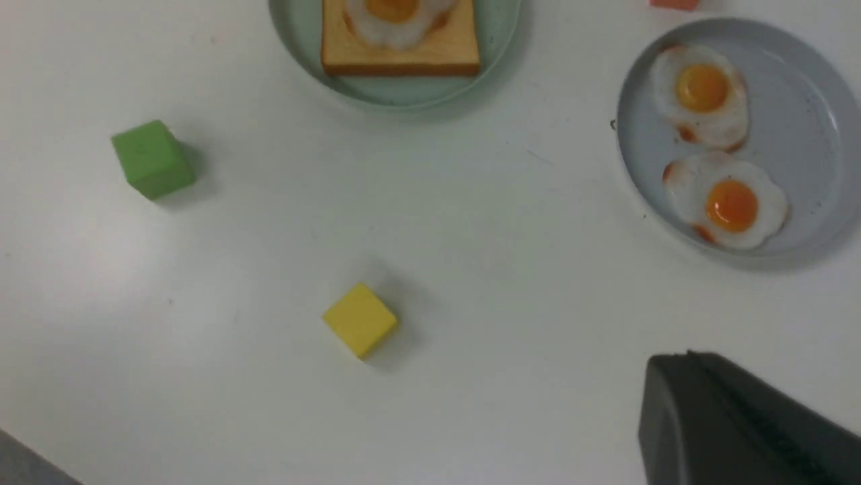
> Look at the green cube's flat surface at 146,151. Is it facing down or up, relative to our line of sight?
up
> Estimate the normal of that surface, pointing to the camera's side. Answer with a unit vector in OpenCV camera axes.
x=0.03, y=-0.25, z=-0.97
